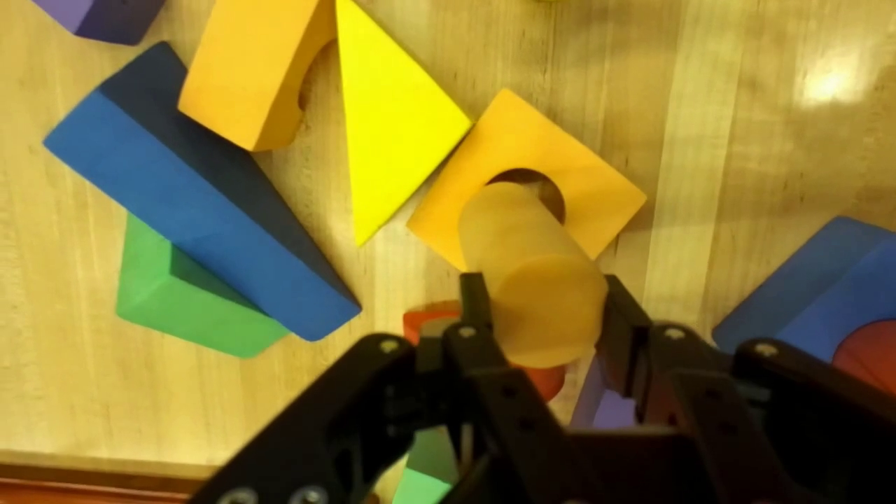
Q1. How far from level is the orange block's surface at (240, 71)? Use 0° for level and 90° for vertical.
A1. 2°.

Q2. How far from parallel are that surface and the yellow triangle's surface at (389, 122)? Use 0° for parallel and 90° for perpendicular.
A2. 4°.

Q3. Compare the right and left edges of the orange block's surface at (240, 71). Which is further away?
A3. Left.

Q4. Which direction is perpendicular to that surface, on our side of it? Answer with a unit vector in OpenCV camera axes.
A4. (-0.12, 0.27, -0.96)

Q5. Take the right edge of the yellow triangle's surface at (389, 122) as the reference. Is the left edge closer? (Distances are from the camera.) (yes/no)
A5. No.

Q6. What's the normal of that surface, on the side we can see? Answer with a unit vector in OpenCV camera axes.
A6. (-0.18, 0.25, -0.95)

